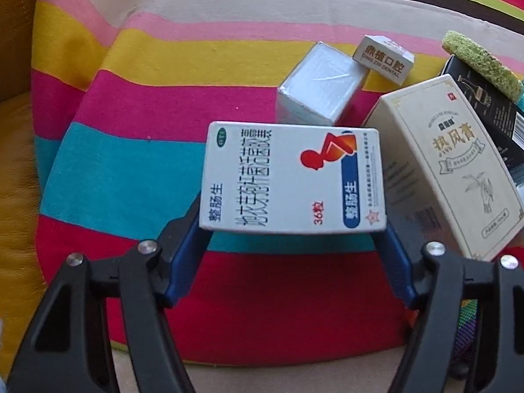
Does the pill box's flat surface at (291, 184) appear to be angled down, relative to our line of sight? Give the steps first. Normal (right, down, forward): [-0.04, -0.14, -0.99]
Result: no
